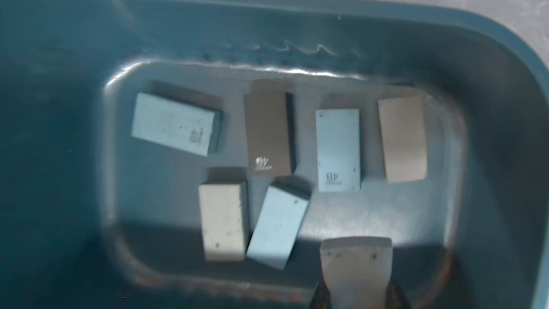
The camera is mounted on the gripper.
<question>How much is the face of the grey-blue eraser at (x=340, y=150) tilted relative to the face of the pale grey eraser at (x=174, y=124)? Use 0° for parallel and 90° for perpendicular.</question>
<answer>1 degree.</answer>
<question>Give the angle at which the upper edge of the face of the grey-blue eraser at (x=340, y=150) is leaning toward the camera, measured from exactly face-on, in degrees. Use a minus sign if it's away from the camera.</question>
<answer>8</answer>
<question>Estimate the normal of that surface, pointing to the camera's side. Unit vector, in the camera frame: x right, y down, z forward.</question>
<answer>x=-0.34, y=0.15, z=-0.93</answer>
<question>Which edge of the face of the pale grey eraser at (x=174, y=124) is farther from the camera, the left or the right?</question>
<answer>The left edge.</answer>
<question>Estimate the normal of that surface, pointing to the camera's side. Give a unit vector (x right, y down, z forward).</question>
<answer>x=-0.33, y=0.17, z=-0.93</answer>
